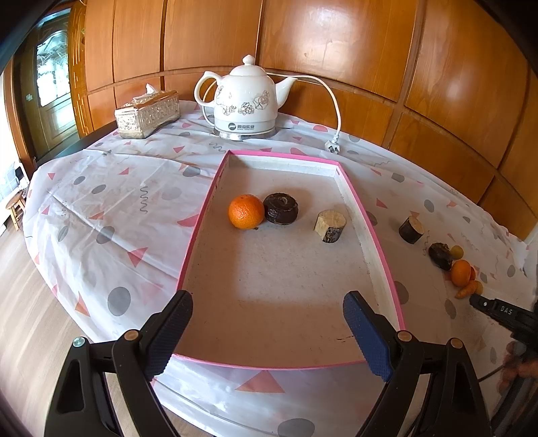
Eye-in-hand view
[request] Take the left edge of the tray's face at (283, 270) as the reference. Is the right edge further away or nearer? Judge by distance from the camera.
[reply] further away
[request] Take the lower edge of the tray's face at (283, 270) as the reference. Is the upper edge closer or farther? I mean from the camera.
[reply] farther
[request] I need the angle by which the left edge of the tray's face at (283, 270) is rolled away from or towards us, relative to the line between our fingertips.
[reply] 5° towards us
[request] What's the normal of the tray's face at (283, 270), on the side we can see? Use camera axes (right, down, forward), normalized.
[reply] [0.11, -0.73, -0.68]
